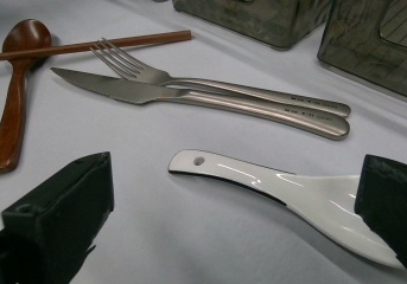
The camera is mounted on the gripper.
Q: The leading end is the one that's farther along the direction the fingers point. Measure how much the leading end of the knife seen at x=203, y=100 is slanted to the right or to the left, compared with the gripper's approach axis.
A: Left by 73 deg
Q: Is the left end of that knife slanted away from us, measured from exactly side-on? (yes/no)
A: Yes
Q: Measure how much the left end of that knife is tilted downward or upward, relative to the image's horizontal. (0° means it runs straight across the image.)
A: Up by 9 deg
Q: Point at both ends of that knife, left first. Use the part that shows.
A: x=50, y=76 and x=350, y=124
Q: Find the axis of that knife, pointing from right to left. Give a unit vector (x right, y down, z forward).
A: x=-0.95, y=-0.19, z=0.26
